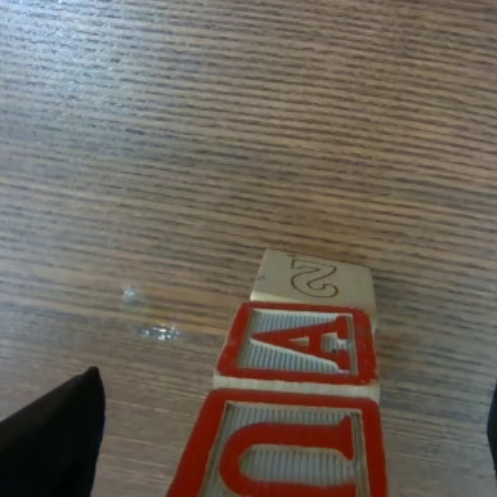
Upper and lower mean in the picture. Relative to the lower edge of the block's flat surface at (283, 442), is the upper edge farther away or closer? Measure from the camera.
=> farther away
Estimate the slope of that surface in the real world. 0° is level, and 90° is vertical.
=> 87 degrees
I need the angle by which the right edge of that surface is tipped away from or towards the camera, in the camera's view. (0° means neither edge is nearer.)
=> away from the camera by 3 degrees
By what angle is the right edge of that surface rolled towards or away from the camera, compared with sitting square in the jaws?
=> away from the camera by 3 degrees
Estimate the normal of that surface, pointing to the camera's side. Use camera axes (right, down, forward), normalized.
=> x=0.01, y=-0.91, z=-0.42
